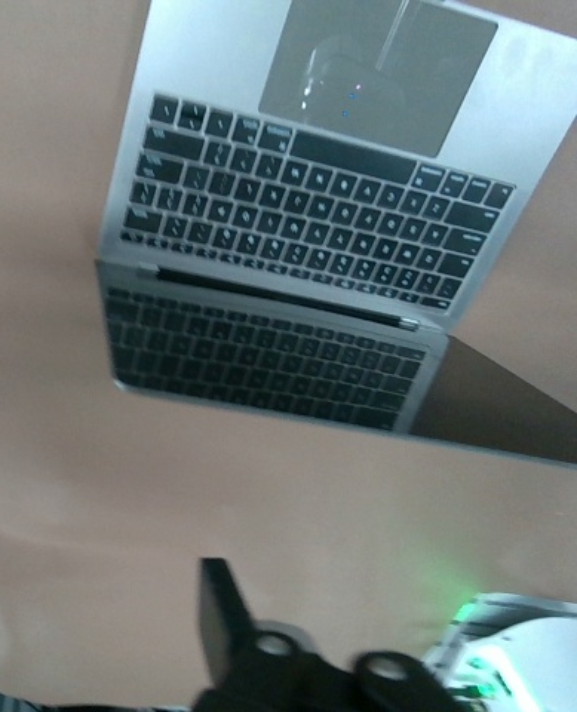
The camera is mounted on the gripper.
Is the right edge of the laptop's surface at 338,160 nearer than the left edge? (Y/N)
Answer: N
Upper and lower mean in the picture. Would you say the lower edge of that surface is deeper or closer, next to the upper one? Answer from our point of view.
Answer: deeper
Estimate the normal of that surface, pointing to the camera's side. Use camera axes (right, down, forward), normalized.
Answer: (0.33, 0.47, -0.82)
